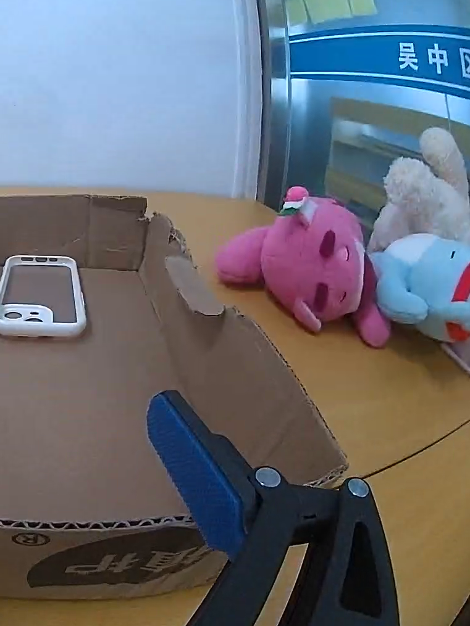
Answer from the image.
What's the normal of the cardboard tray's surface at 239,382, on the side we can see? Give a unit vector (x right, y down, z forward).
x=-0.85, y=-0.09, z=-0.52

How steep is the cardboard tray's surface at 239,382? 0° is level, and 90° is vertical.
85°

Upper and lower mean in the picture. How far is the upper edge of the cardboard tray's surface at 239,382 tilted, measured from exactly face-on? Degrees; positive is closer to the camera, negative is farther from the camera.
-5

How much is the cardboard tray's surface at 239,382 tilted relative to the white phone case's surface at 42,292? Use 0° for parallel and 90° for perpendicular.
84°

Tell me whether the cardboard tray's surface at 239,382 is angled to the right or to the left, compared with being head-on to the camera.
Left

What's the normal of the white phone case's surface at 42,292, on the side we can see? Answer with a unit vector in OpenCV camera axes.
x=0.25, y=-0.85, z=-0.46

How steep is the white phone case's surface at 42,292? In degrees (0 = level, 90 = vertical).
2°

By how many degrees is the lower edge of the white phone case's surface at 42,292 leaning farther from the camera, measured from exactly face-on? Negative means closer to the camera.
-61

